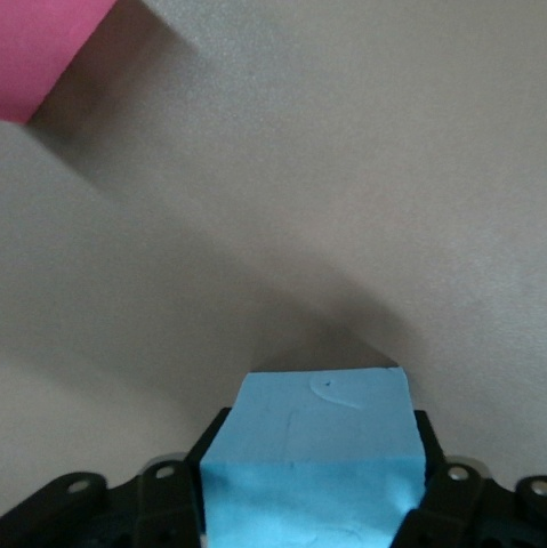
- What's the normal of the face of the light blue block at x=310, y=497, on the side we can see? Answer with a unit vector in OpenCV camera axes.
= (-0.15, 0.14, -0.98)
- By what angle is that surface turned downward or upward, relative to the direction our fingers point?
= 4 degrees down
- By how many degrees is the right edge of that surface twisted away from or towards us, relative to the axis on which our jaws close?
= 1 degree away
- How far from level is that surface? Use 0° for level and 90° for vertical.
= 3 degrees
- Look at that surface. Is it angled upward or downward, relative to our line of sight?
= Down
